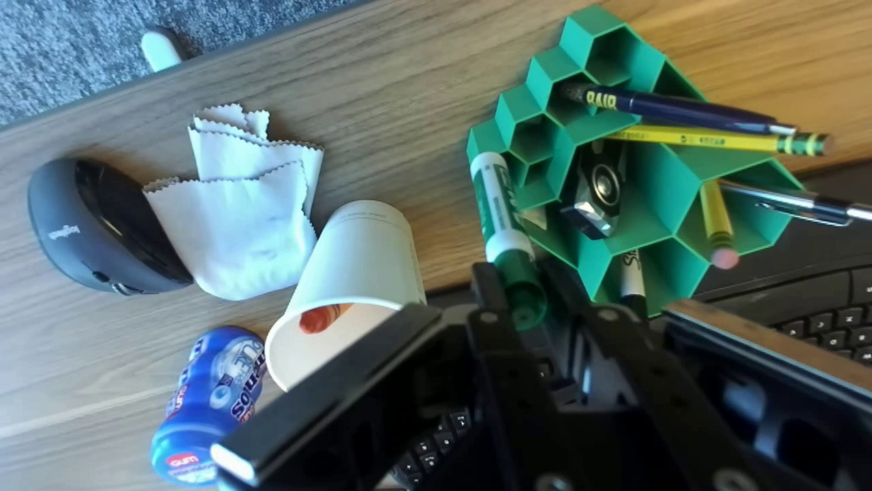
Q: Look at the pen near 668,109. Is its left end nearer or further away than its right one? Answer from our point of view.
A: further away
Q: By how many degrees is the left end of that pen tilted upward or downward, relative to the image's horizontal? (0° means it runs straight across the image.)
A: upward by 11°
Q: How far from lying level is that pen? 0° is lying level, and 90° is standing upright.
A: 55°
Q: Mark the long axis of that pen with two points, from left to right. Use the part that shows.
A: 560,87 and 794,133
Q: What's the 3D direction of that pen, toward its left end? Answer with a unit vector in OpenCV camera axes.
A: (-0.58, -0.38, 0.72)
